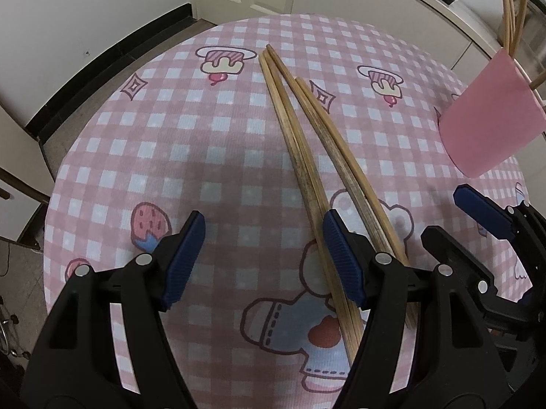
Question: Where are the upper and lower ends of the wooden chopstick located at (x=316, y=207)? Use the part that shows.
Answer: (x=262, y=51) and (x=355, y=362)

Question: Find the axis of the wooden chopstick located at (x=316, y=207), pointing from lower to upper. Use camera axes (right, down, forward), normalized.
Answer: (-0.24, -0.94, 0.23)

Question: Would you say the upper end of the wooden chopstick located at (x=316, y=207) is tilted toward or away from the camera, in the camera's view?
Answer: away

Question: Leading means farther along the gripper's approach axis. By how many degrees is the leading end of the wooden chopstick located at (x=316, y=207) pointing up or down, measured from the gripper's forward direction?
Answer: up by 49 degrees

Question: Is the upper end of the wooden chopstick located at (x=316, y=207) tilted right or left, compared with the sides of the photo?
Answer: left

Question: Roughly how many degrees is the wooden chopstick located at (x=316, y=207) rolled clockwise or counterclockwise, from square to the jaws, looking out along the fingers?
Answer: counterclockwise by 17 degrees

